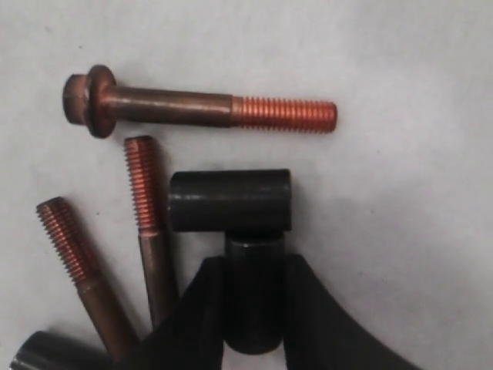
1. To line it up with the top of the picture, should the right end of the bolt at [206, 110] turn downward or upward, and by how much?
Turn it upward by 4°.
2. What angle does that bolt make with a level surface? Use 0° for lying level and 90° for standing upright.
4°.
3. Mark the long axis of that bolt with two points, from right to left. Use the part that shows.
[337, 118] and [62, 100]
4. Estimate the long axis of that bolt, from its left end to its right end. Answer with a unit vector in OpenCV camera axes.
(1.00, 0.06, 0.00)
